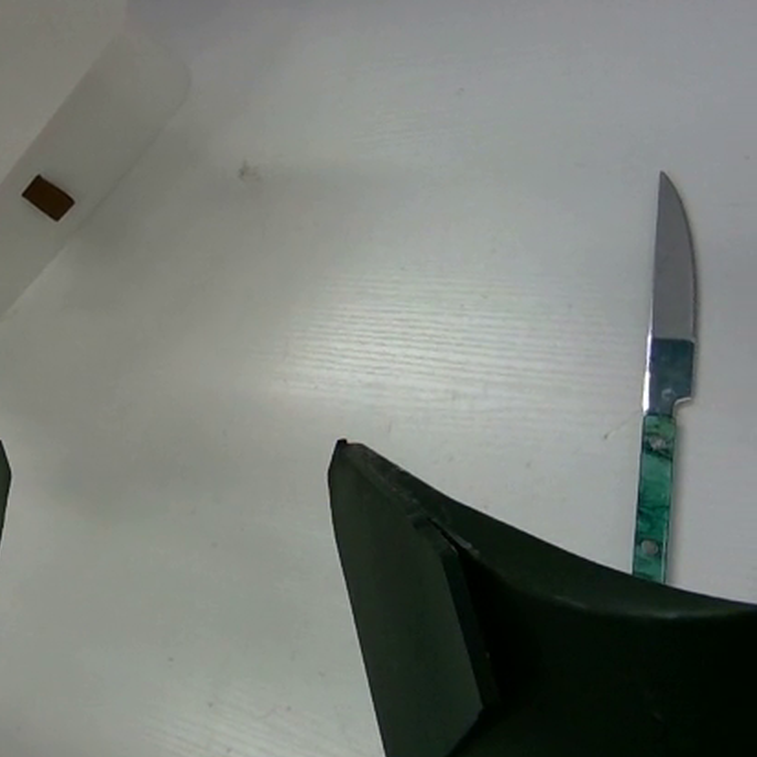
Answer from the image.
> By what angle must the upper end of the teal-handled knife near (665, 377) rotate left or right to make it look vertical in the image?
turn it left by 5°
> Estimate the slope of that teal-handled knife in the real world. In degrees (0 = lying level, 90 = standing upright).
1°
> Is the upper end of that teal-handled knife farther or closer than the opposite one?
farther
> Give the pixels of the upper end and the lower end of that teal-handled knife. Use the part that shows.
(682, 173) and (648, 578)
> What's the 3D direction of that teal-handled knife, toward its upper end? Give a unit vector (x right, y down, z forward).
x=0.16, y=-0.96, z=0.22
